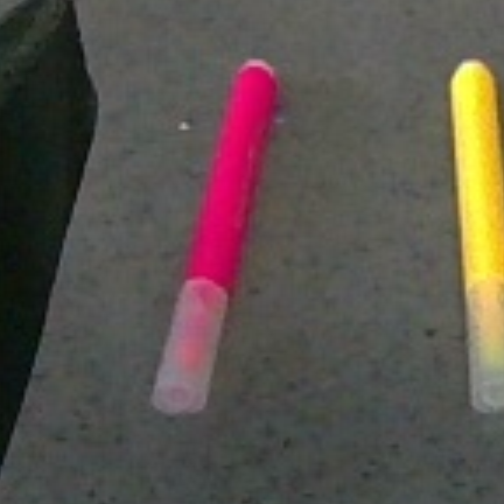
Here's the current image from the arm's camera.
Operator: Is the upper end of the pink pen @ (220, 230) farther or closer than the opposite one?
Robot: farther
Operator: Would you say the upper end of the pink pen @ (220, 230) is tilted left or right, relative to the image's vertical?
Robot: right
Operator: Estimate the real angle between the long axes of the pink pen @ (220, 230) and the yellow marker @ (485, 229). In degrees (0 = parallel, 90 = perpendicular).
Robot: 6 deg
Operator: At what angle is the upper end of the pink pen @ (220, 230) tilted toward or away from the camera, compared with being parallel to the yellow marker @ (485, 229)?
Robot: away from the camera by 1 deg
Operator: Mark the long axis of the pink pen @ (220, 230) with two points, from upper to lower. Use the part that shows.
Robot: (262, 61) and (175, 413)
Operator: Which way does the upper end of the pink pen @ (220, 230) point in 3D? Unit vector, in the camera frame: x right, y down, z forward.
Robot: x=0.15, y=-0.76, z=0.63
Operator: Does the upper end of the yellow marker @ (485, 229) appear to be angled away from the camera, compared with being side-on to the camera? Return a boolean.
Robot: true
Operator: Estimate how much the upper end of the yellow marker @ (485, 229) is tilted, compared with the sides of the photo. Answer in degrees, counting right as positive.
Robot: -5
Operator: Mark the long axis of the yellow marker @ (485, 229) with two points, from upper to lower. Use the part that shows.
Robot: (471, 61) and (499, 411)
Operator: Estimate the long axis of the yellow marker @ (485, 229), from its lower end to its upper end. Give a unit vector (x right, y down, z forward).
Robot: x=0.05, y=-0.78, z=0.62
